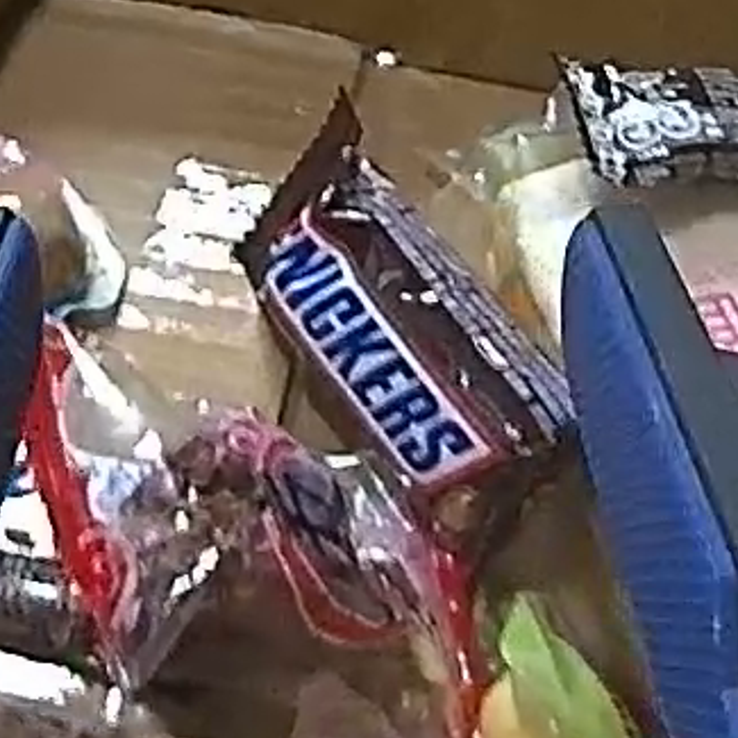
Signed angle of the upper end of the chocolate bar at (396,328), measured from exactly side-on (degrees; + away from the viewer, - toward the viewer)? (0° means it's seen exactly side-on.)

27

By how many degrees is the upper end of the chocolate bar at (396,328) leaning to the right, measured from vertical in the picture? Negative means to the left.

-36

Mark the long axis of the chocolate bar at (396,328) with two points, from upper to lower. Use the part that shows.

(267,151) and (527,502)

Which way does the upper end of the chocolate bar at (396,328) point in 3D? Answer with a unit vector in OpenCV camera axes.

[-0.52, -0.74, 0.42]

